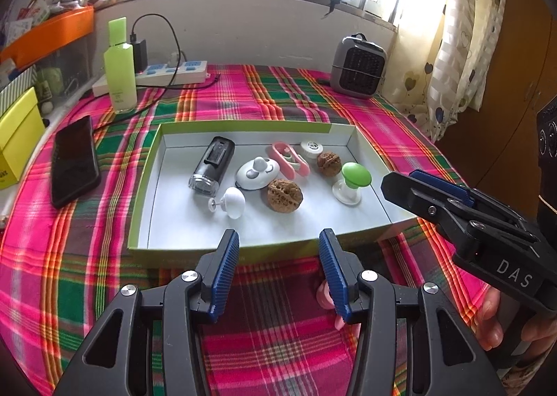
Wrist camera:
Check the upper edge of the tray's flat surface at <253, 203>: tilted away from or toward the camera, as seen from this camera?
away
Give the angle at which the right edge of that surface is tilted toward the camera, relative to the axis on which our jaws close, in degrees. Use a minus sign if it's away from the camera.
-9
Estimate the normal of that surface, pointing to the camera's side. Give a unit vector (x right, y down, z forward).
(0.17, -0.60, -0.78)
